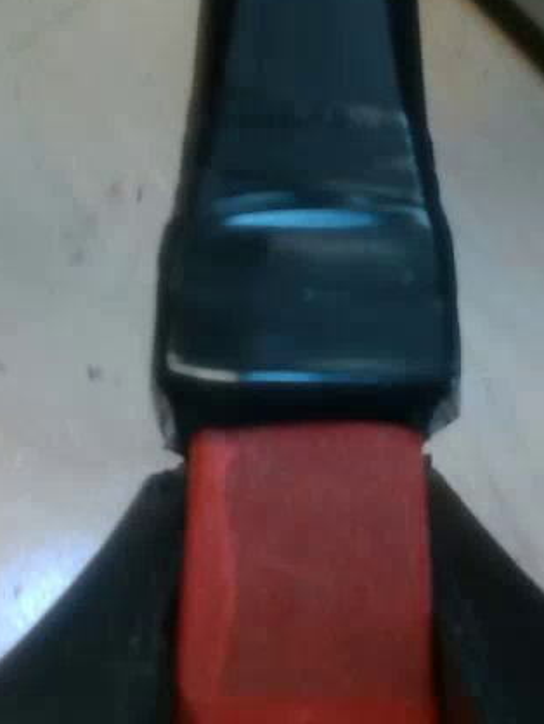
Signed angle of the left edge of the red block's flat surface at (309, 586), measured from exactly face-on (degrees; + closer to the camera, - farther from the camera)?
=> 2
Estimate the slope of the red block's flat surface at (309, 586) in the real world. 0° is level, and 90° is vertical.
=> 8°.
